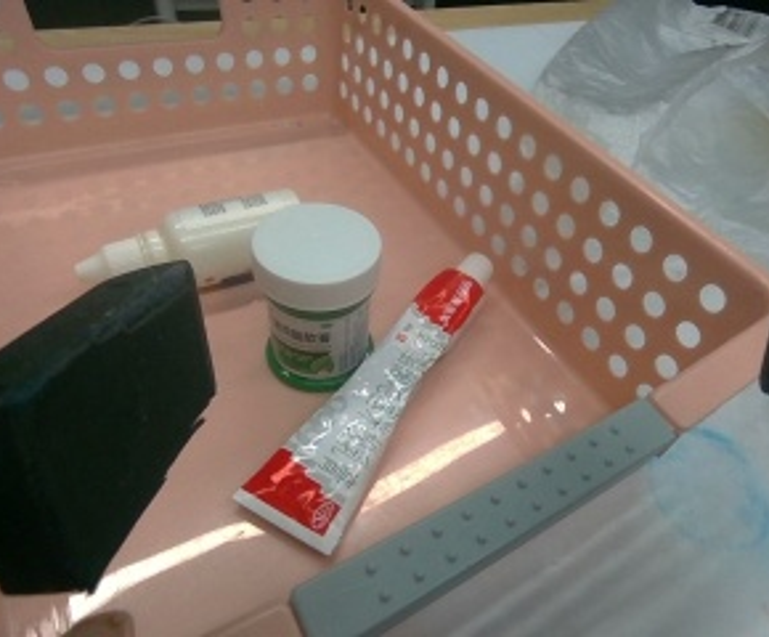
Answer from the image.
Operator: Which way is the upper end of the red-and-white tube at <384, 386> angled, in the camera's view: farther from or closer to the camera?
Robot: farther
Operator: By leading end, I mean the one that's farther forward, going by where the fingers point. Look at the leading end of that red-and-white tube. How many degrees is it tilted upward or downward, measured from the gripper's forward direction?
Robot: 29° up
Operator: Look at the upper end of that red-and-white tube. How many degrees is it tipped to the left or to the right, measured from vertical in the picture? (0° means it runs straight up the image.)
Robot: 36° right
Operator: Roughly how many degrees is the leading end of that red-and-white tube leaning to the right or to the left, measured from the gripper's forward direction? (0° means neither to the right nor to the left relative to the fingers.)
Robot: 30° right
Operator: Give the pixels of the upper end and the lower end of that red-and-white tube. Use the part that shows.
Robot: <480, 255> and <280, 529>
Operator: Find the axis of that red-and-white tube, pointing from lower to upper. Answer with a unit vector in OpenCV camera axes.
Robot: x=0.52, y=-0.65, z=0.55
